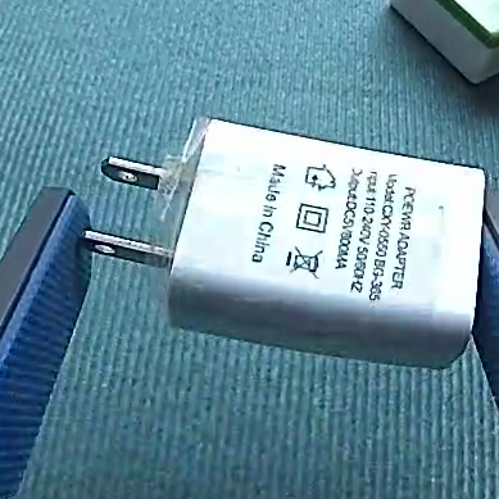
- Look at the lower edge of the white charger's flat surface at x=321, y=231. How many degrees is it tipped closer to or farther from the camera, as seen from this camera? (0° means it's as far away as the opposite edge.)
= Closer to the camera by 21°.
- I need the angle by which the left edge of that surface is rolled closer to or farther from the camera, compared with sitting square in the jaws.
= Closer to the camera by 3°.
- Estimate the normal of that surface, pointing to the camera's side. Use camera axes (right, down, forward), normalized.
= [0.04, -0.33, -0.94]
